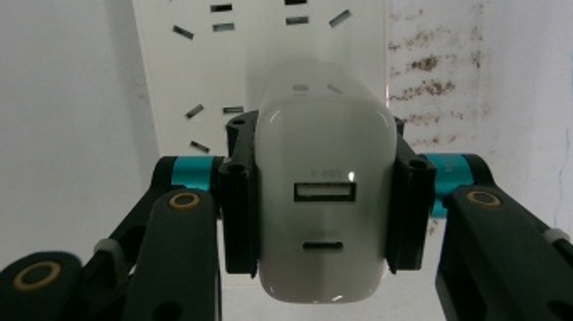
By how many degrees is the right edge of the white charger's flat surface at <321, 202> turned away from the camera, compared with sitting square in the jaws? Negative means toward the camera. -1
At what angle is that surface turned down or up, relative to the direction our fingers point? up by 2 degrees
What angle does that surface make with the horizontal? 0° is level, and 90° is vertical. 3 degrees
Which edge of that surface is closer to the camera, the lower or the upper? upper
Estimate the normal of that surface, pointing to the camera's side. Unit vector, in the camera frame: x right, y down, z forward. (0.03, 0.38, -0.93)
